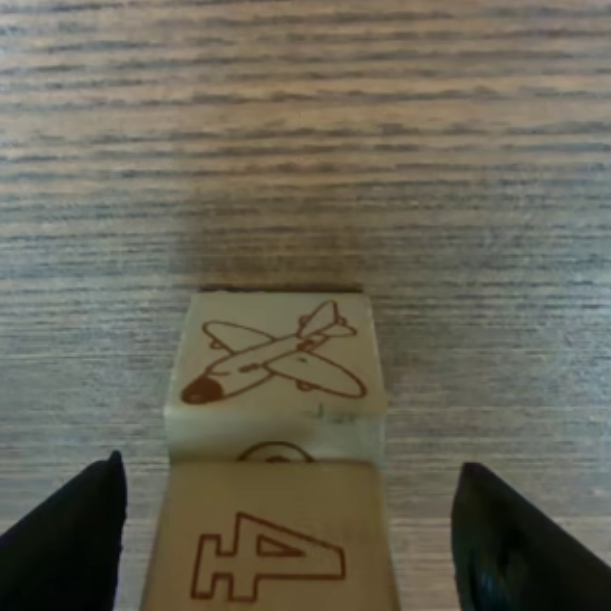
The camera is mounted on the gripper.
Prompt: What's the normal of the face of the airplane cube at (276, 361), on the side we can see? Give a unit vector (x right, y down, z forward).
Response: [0.03, -0.83, -0.55]

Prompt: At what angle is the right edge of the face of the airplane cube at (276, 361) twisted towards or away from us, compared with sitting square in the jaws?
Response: 1° away

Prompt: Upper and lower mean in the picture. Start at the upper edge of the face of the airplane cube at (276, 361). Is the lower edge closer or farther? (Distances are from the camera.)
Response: closer

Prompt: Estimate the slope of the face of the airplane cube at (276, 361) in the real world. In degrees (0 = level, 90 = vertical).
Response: 89°

